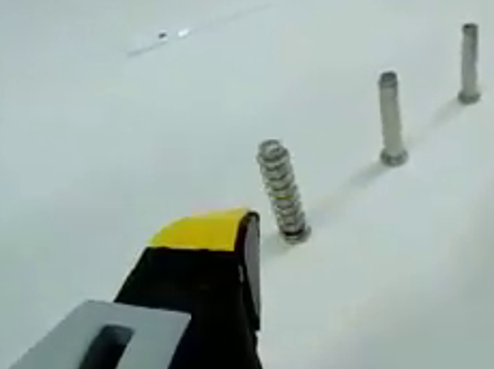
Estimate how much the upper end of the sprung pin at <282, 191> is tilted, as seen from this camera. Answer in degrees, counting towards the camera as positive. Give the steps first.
Ends: upper <269, 139>; lower <297, 242>
Axis, lower to upper (right, down, forward): x=-0.21, y=-0.74, z=-0.64
Result: 42
